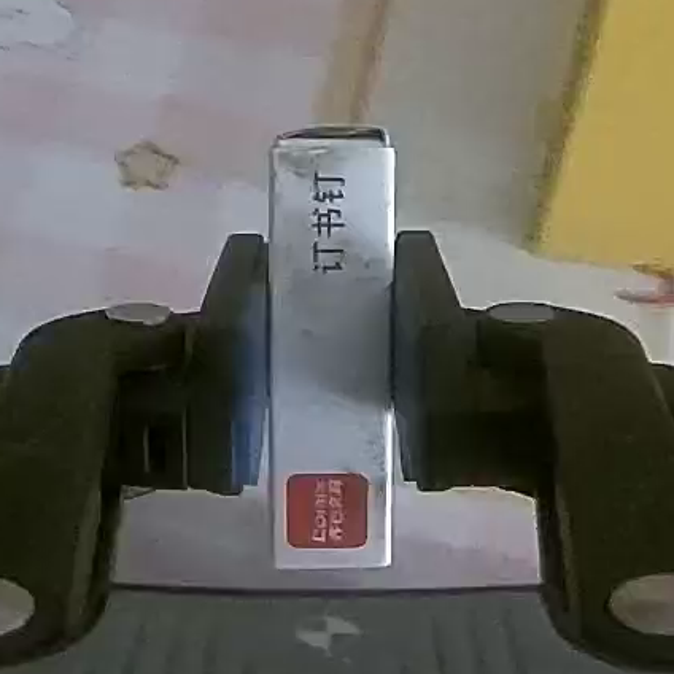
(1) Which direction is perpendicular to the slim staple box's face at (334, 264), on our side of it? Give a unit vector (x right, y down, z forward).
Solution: (-0.01, -0.10, -1.00)
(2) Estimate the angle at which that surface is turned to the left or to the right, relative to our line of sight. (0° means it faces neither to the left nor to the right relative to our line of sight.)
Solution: left by 1°
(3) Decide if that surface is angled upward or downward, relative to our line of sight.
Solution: up
